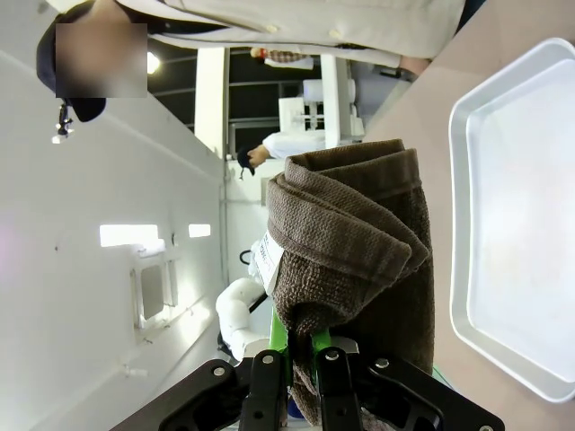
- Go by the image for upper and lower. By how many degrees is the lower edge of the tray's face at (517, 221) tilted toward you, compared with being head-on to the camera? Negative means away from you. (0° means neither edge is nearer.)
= -2
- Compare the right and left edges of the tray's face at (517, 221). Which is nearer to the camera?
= right
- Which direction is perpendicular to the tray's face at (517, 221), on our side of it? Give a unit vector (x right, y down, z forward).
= [-1.00, 0.02, 0.00]
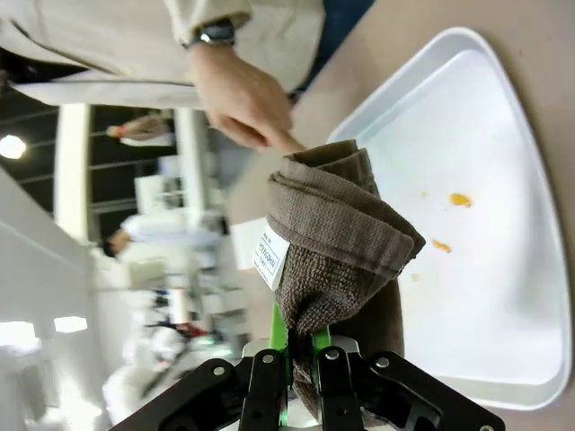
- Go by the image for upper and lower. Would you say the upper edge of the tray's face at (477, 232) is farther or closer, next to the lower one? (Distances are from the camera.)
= closer
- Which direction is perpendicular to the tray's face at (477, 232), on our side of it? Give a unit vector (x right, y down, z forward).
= [-0.91, 0.12, -0.40]
